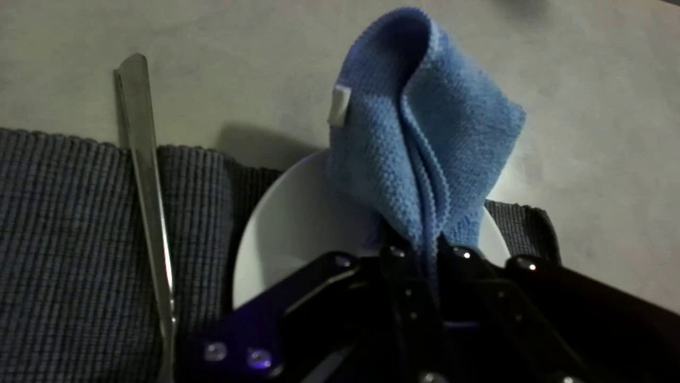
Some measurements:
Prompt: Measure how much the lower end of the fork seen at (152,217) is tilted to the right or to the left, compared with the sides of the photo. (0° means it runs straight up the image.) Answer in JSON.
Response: {"direction": "right", "degrees": 9}

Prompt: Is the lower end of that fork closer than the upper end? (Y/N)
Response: Y

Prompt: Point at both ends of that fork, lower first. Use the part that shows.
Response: (177,381) and (127,53)

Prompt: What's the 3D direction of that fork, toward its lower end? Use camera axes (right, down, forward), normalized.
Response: (0.27, 0.93, -0.26)

